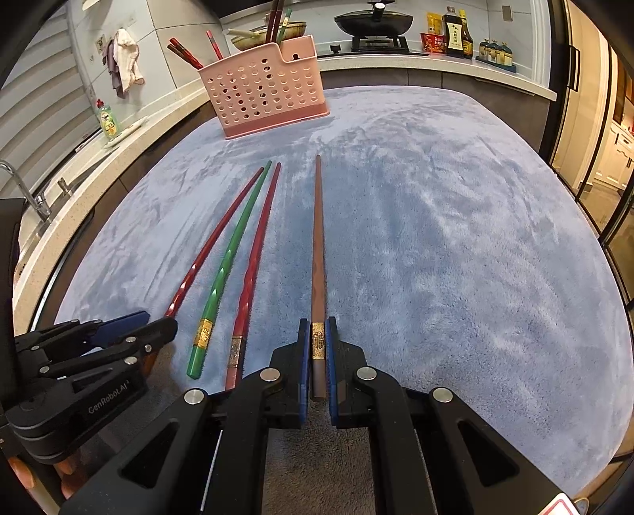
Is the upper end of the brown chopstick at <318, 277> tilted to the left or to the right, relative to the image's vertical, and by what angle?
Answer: 0 deg
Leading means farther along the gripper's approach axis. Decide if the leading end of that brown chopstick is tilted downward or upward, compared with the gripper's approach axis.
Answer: up
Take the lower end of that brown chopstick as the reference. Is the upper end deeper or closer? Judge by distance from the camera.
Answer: deeper
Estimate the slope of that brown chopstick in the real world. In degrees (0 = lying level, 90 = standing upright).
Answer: 5 deg
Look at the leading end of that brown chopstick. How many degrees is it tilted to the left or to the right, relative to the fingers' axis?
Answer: 0 deg
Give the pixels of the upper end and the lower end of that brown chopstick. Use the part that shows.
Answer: <318, 155> and <319, 400>
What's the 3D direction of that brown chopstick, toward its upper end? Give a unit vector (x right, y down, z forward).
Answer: (0.00, -0.72, 0.69)
